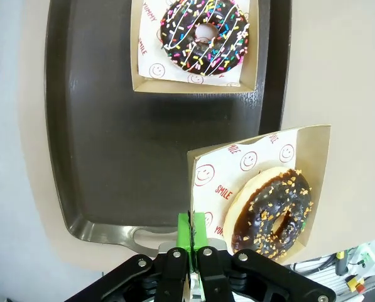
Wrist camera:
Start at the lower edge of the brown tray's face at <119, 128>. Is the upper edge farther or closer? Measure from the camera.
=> closer
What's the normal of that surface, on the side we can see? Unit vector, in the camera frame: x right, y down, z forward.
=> [0.09, 0.32, -0.94]
